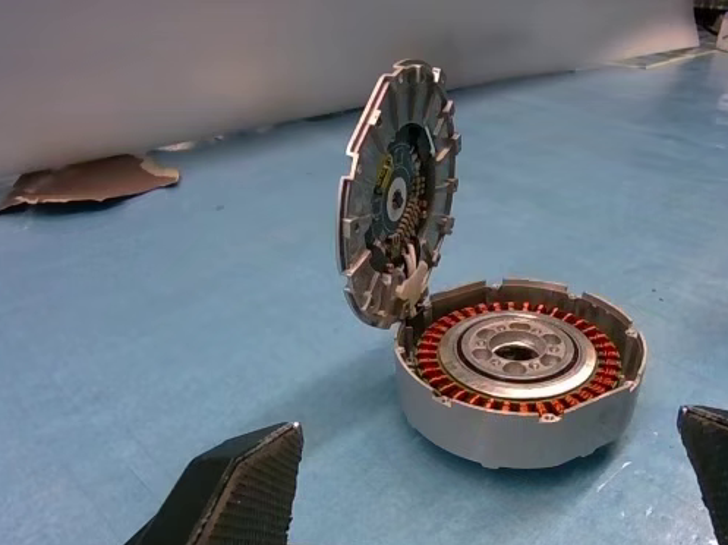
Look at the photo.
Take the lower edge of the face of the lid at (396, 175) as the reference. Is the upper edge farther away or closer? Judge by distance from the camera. Closer.
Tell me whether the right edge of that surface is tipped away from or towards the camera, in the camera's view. Away.
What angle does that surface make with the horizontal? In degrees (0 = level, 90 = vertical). 87°.
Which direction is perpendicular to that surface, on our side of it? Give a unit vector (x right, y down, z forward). (0.86, 0.27, -0.44)
